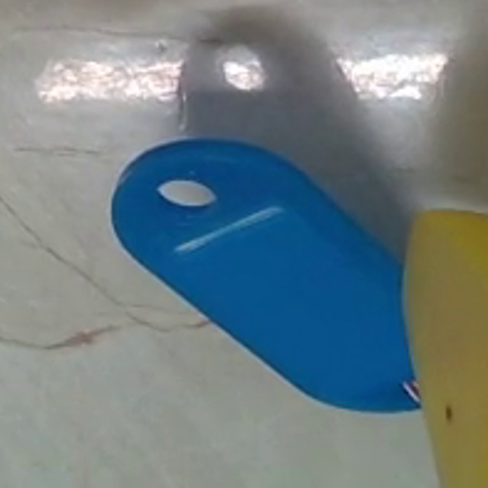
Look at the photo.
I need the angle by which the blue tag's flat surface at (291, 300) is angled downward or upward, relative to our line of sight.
55° down
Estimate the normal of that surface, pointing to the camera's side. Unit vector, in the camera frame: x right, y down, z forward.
x=-0.02, y=0.79, z=-0.62
